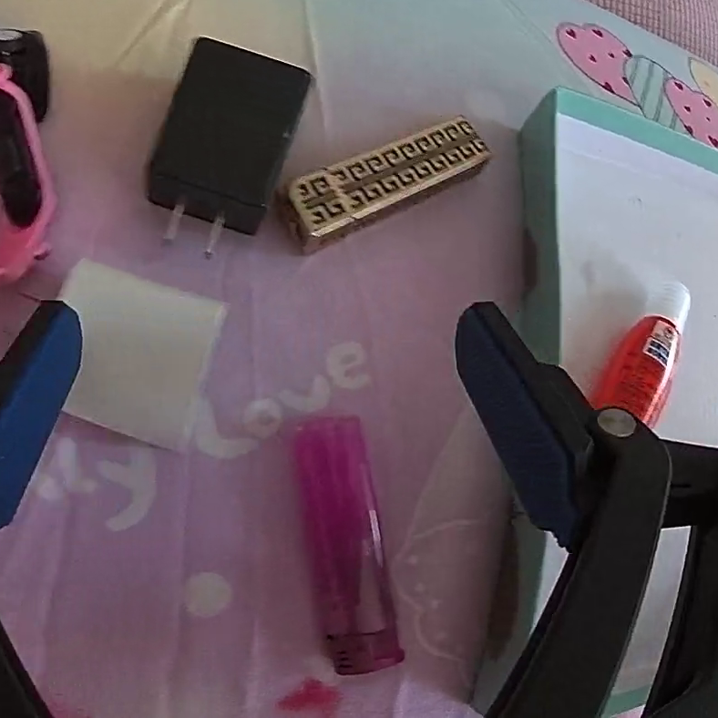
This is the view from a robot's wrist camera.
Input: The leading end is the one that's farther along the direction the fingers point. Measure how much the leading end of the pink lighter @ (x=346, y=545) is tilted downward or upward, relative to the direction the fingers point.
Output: 44 deg up
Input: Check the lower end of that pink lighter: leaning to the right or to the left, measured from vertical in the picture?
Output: right
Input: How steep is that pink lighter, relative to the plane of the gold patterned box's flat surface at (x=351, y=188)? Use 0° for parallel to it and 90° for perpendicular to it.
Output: 1 deg
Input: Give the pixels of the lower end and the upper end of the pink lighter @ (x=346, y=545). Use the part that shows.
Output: (x=367, y=673) and (x=323, y=414)
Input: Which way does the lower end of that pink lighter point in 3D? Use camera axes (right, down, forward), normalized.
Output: [0.20, 0.97, -0.15]
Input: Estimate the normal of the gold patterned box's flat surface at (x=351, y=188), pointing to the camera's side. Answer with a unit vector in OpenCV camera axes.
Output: [0.33, -0.20, -0.92]
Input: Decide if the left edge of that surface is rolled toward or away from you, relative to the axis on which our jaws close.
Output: toward
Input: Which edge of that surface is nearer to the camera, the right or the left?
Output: left
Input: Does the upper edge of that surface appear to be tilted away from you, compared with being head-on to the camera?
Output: yes
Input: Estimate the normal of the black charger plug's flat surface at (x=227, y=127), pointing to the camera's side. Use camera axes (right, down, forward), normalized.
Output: [0.31, -0.07, -0.95]
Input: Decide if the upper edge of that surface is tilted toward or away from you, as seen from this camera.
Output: away
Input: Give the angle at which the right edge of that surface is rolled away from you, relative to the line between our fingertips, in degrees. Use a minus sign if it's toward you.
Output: 8
